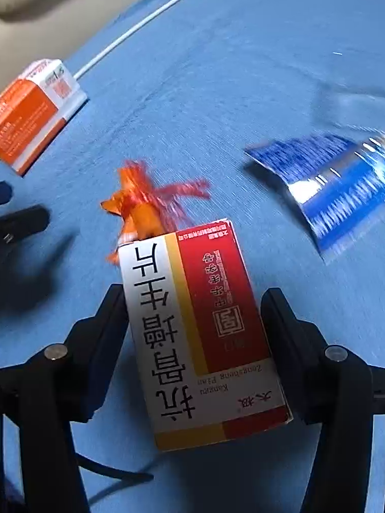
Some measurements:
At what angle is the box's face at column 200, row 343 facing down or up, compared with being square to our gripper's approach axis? up by 38°
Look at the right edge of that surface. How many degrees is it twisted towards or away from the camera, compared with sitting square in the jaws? towards by 4°
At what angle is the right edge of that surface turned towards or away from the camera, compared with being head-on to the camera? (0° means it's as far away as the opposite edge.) towards by 2°
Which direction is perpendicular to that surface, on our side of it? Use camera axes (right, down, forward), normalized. x=-0.06, y=-0.26, z=-0.96
